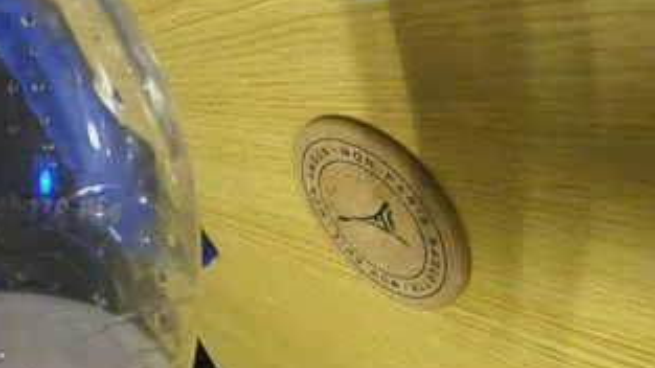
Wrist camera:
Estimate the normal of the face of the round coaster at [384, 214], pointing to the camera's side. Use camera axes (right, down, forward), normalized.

x=-0.67, y=0.56, z=-0.48

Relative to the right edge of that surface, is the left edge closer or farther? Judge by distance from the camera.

Farther

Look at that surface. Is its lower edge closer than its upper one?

No

